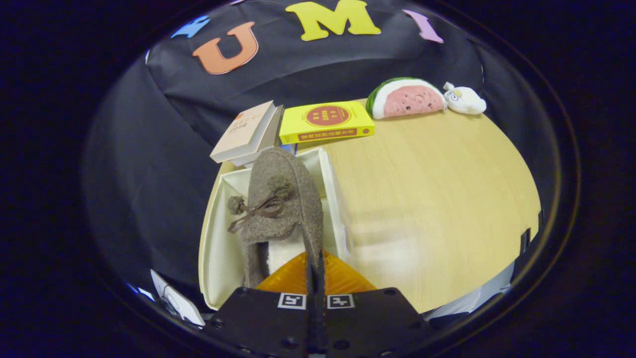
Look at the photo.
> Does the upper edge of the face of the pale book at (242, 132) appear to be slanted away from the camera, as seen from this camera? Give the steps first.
Normal (right, down, forward): x=-0.25, y=-0.55, z=-0.80
Result: Yes.
